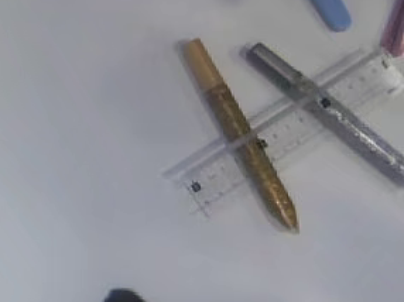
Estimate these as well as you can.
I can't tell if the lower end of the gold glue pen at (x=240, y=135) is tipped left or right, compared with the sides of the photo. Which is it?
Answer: Right
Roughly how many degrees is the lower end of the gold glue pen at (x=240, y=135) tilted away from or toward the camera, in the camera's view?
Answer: 0°
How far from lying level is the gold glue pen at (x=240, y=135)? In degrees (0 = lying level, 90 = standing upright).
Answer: 0°
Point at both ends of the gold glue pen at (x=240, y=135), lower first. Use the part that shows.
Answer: (x=295, y=232) and (x=188, y=42)
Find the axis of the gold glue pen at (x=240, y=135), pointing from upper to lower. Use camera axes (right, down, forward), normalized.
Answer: [0.46, 0.89, -0.01]
